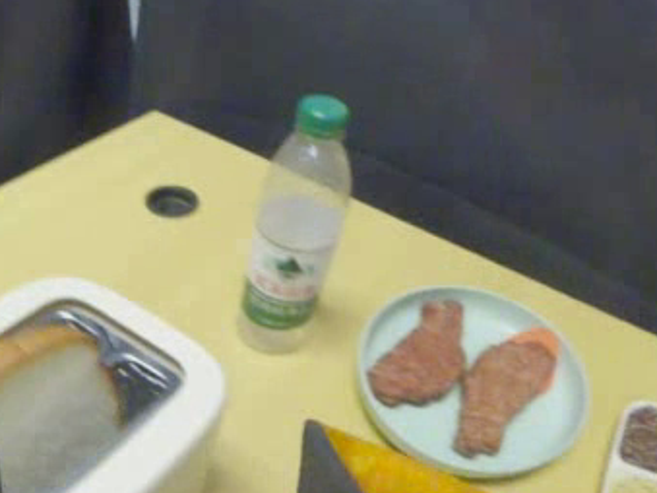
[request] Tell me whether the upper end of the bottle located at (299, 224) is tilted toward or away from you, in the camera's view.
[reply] toward me
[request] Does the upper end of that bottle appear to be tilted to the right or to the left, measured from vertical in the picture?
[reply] to the right
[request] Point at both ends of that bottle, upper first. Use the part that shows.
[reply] (323, 95) and (270, 352)
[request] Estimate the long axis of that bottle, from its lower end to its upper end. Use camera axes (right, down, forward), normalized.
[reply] (0.18, -0.85, -0.49)
